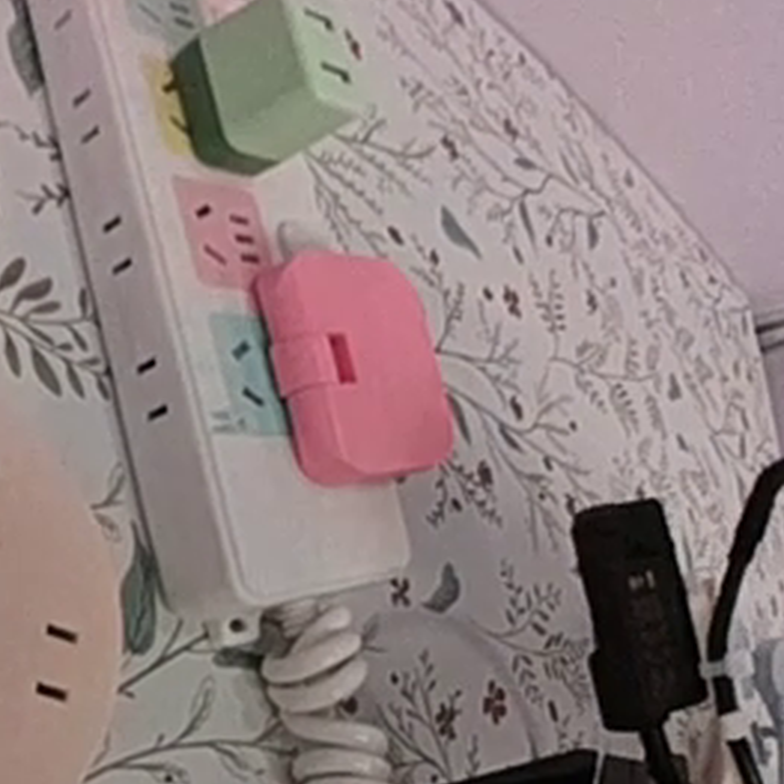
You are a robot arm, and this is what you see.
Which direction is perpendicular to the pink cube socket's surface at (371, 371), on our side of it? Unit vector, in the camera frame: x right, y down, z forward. (0.72, -0.28, -0.63)
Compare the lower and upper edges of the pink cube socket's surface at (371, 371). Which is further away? The upper edge
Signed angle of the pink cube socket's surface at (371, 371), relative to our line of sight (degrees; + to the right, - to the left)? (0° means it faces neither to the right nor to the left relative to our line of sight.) 48
